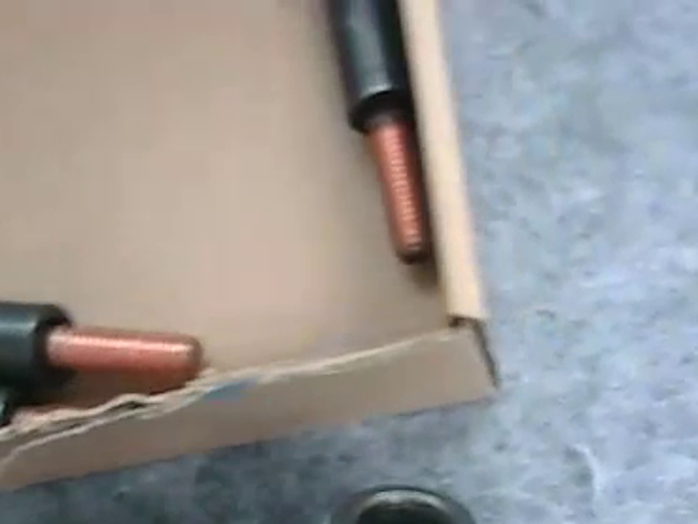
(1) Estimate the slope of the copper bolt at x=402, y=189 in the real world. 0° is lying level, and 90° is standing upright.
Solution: 2 deg
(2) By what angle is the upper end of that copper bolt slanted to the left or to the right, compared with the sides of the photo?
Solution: to the left by 11 deg
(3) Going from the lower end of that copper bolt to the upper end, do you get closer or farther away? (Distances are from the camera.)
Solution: farther away
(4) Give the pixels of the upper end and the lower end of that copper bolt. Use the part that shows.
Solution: x=387, y=112 and x=417, y=262
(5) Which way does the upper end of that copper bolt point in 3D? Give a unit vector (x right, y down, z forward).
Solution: x=-0.17, y=-0.92, z=0.36
